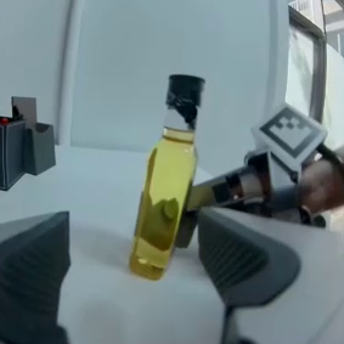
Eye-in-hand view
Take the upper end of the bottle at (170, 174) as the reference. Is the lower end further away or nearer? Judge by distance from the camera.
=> further away
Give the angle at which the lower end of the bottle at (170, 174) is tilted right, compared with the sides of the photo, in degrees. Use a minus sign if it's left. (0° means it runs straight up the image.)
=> -12
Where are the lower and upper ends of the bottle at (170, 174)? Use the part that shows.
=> (144, 277) and (187, 75)
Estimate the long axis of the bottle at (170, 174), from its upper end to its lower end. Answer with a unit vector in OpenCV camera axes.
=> (-0.20, 0.96, 0.18)
